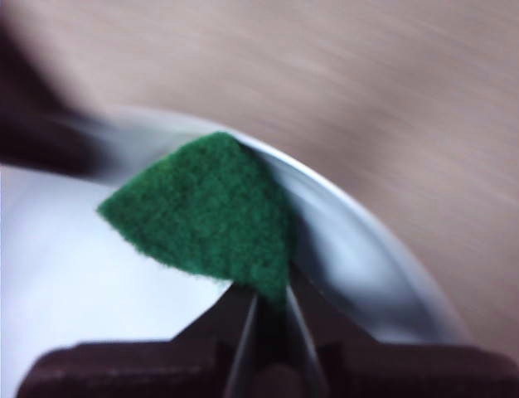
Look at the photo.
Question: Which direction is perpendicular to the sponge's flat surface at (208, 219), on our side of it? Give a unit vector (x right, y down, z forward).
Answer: (0.02, -0.31, -0.95)

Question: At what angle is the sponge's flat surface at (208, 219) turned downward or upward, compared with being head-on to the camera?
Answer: 15 deg up

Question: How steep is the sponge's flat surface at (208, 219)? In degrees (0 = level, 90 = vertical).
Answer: 12 deg

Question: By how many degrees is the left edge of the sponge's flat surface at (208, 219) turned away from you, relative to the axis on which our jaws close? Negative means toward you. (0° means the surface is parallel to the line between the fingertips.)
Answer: -2

